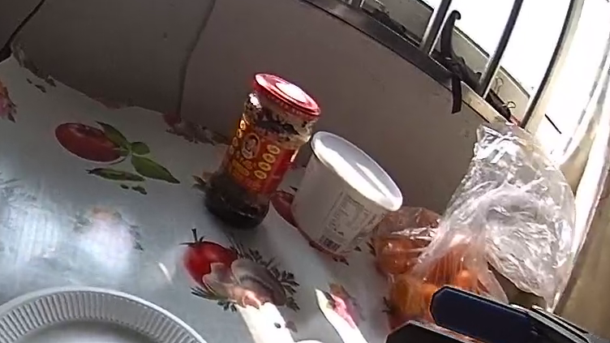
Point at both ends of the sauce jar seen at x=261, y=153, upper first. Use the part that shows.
x=292, y=83 and x=226, y=223
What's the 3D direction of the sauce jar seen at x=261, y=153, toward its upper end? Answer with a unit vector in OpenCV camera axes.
x=0.49, y=-0.80, z=-0.34
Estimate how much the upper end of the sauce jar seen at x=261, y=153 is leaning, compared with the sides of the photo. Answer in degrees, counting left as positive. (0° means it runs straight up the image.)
-26
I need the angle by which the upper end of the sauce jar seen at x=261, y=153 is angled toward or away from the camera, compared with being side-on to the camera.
21 degrees toward the camera
